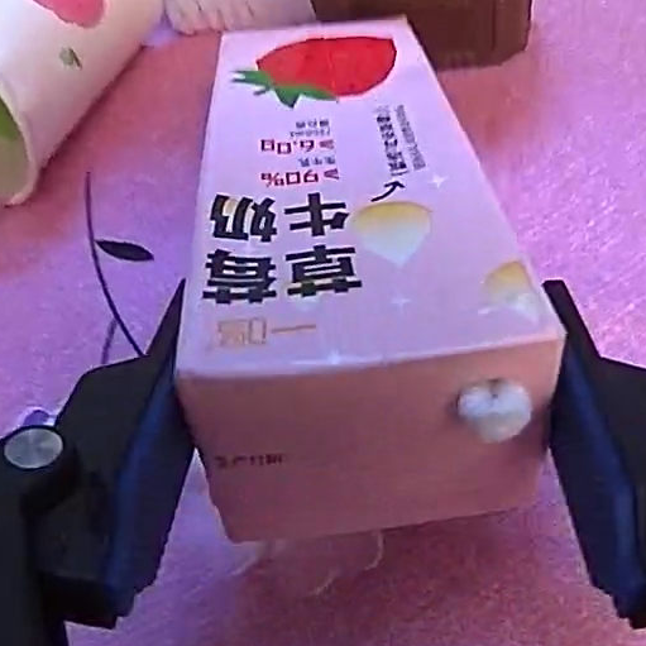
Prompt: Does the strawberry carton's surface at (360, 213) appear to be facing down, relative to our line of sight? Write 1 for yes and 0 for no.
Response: 0

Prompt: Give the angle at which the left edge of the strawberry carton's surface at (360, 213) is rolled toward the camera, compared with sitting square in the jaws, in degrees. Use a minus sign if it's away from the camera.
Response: -3

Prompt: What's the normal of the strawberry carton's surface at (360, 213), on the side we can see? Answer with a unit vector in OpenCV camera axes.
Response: [-0.08, -0.74, -0.67]

